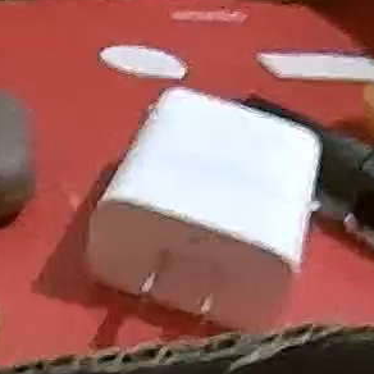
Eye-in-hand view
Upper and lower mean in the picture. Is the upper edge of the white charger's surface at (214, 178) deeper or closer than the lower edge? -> Deeper
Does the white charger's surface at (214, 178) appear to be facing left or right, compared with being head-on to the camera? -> Right
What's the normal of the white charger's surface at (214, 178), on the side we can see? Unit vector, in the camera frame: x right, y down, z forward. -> [0.22, -0.81, -0.55]
